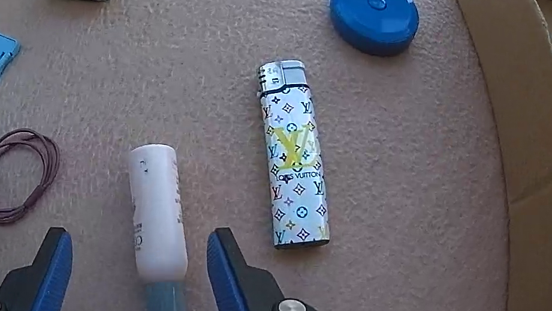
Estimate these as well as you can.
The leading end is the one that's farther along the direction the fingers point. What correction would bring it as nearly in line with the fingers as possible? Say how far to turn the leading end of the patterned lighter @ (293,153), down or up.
turn it down by 53 deg
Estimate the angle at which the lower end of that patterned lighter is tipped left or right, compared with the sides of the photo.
right by 7 deg
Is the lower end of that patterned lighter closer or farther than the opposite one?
closer
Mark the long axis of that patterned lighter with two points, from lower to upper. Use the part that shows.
(301,247) and (279,60)
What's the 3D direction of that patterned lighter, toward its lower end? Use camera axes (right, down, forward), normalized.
(0.10, 0.94, -0.34)
